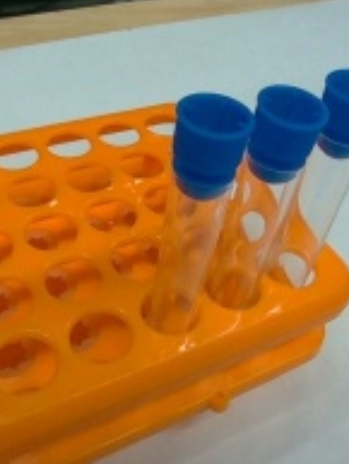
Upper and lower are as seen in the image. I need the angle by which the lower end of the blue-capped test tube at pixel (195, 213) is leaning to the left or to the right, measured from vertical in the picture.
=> to the left by 12°
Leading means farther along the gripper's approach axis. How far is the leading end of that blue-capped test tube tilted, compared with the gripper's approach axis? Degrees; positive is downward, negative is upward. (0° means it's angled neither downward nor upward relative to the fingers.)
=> 64
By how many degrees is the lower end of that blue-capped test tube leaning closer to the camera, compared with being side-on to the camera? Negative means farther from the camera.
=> -49
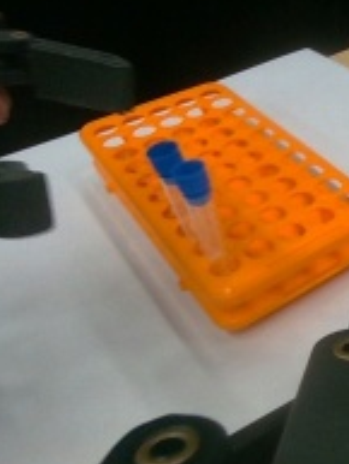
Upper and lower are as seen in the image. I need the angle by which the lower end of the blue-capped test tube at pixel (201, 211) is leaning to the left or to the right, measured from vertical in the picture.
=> to the right by 15°
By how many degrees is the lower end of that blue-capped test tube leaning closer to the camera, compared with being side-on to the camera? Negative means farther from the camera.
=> -47
